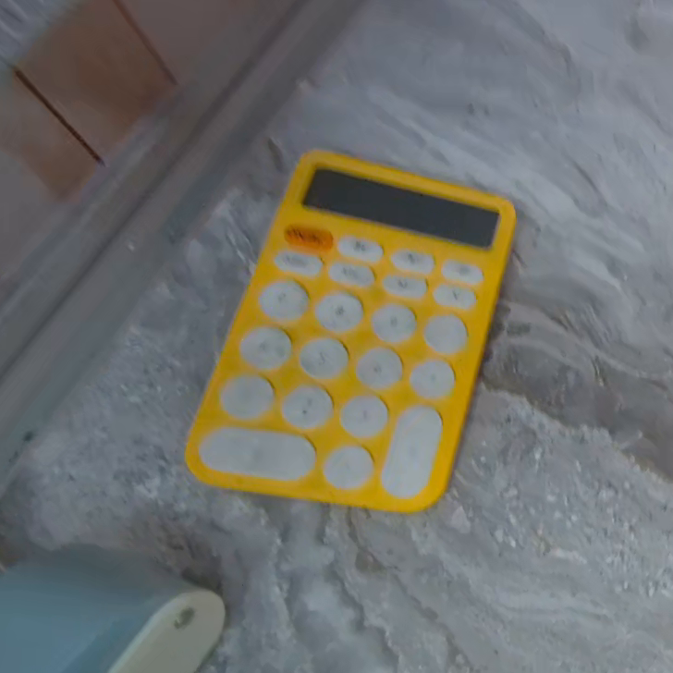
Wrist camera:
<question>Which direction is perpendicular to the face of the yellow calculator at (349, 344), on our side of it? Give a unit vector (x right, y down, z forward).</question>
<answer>x=-0.31, y=-0.41, z=-0.85</answer>
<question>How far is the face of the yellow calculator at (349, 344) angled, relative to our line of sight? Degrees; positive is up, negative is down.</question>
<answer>25</answer>
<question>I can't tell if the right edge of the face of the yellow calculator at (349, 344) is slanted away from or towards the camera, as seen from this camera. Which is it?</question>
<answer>Towards the camera.</answer>
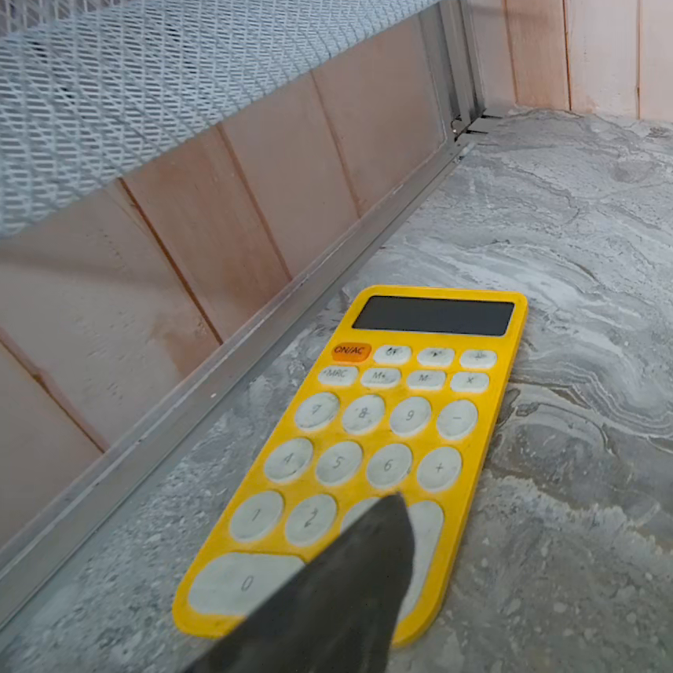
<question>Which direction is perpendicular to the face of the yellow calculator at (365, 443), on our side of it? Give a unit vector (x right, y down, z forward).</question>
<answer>x=-0.35, y=-0.65, z=-0.68</answer>
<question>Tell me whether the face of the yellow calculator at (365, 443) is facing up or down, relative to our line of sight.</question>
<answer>Up.</answer>
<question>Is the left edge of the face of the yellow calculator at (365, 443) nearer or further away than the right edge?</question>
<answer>Further away.</answer>
